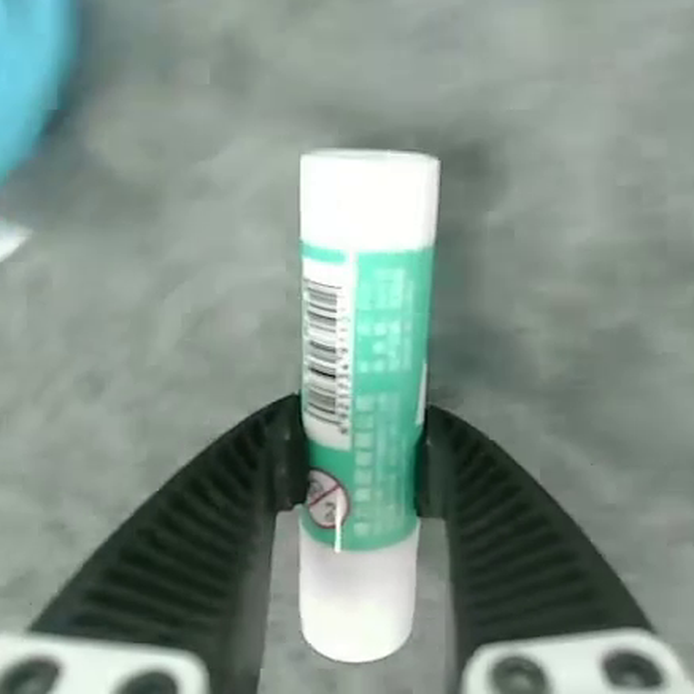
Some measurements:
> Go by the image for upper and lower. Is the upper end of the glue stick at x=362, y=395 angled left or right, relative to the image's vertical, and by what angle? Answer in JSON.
{"direction": "right", "degrees": 2}
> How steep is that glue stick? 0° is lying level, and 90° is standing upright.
3°.
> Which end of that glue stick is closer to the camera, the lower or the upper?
Upper.
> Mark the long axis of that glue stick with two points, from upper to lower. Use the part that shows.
x=371, y=151 and x=352, y=661
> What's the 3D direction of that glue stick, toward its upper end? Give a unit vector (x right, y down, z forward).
(0.02, -0.93, -0.36)
